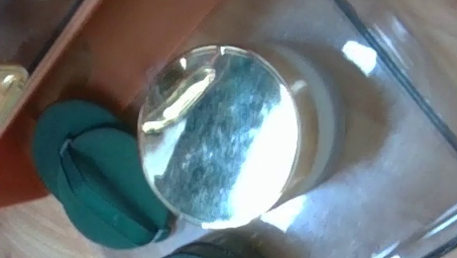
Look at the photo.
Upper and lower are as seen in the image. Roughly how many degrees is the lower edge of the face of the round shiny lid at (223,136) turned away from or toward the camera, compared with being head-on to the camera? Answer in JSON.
{"direction": "away", "degrees": 3}
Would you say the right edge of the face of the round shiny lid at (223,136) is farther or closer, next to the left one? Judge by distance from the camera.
closer
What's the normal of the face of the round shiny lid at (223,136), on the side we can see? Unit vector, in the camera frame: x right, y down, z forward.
[-0.41, 0.05, -0.91]
